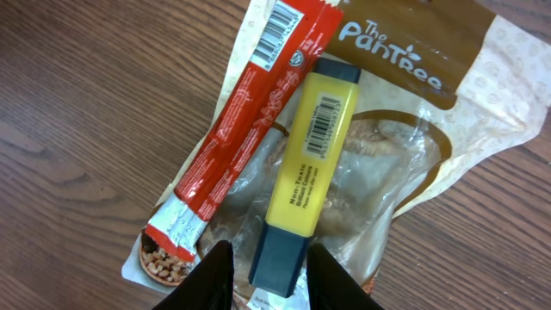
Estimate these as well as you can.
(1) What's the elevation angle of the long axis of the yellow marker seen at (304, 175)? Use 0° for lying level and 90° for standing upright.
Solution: 6 deg
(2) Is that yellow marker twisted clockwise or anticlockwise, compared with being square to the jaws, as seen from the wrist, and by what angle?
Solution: Clockwise by 17 deg
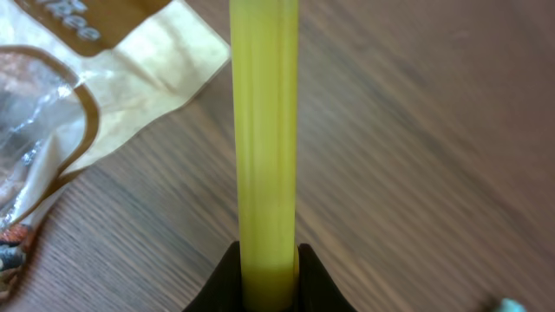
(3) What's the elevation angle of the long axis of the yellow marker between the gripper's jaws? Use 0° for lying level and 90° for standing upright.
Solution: 6 deg
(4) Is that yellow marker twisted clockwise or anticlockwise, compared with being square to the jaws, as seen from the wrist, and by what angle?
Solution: 0 deg
